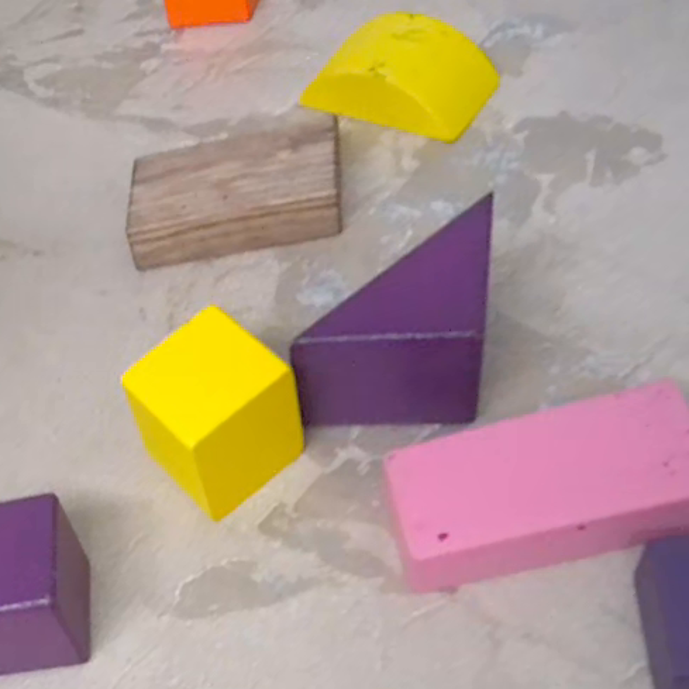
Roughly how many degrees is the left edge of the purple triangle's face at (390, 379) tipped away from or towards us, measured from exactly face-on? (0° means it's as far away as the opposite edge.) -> away from us by 5°
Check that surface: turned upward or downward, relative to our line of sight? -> downward
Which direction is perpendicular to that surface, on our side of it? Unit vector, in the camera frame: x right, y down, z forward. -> (-0.07, 0.72, -0.69)
